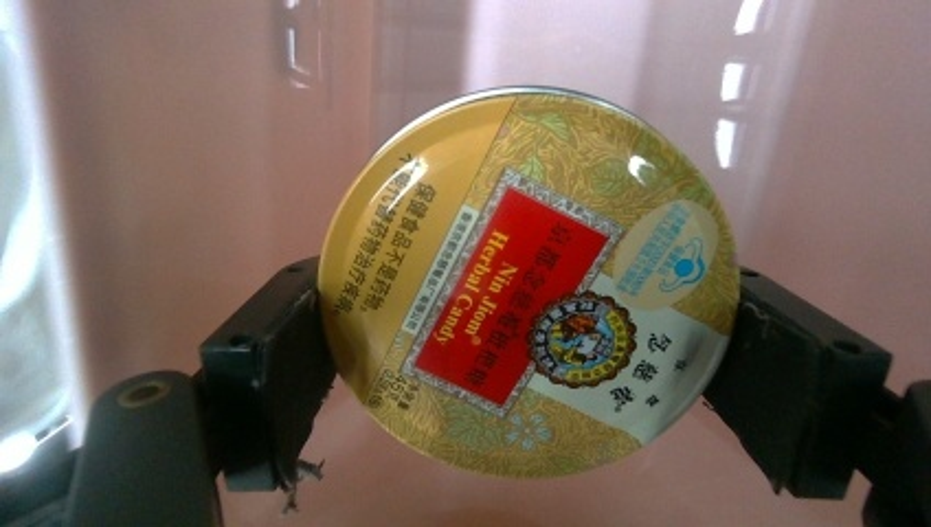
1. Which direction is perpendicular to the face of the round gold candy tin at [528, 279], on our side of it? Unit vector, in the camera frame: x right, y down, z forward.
(-0.05, 0.29, -0.96)
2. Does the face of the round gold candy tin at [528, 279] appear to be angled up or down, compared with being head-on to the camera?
down
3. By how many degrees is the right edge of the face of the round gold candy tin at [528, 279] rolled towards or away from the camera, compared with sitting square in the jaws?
towards by 3 deg
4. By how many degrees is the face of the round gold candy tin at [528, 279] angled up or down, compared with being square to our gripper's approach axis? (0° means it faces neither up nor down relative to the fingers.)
up by 1 deg
